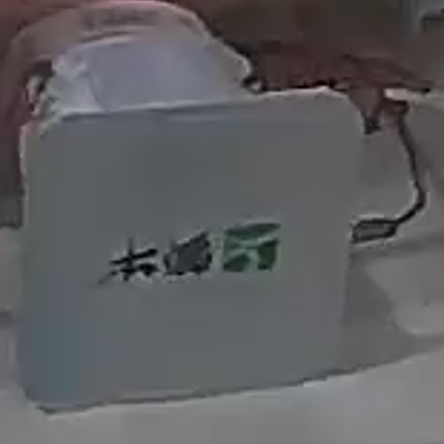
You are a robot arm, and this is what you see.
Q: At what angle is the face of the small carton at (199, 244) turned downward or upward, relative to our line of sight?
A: 27° down
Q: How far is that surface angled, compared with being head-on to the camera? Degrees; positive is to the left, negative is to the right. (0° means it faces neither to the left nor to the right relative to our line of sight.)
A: -17
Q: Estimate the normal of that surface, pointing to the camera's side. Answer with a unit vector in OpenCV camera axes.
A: x=0.27, y=0.43, z=-0.86
